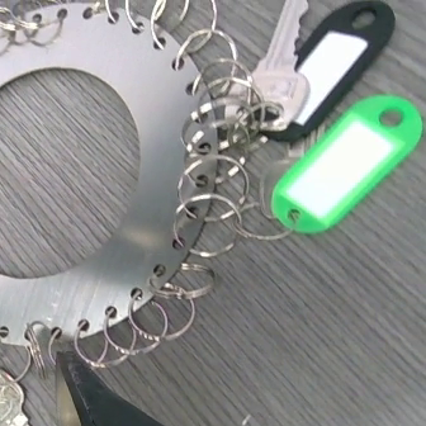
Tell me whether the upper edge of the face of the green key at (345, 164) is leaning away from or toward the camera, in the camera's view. Away from the camera
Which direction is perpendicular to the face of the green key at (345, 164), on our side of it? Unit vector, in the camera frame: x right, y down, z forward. x=-0.08, y=-0.29, z=-0.95
